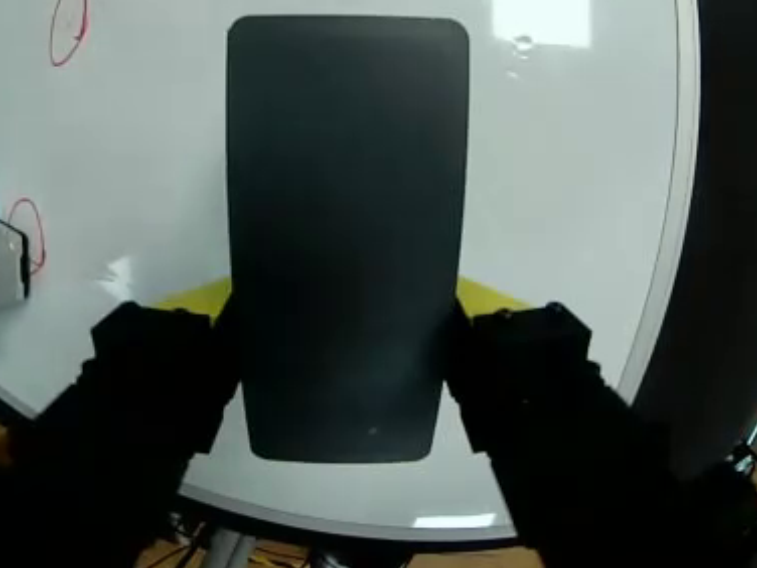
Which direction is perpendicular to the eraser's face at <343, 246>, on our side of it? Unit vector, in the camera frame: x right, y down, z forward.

(0.08, 0.42, -0.91)

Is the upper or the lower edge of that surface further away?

lower

